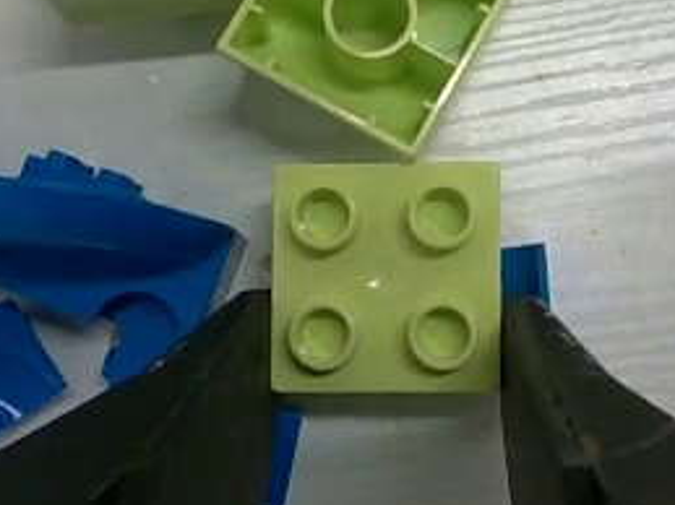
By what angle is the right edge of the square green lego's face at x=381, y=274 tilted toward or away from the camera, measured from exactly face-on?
4° toward

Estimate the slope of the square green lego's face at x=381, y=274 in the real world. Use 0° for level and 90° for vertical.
6°

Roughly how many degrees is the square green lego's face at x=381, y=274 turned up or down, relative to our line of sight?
2° down

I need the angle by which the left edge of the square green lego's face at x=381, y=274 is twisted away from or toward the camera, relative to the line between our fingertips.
0°

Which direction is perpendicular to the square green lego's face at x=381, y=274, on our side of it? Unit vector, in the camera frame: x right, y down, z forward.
[-0.12, 0.01, -0.99]

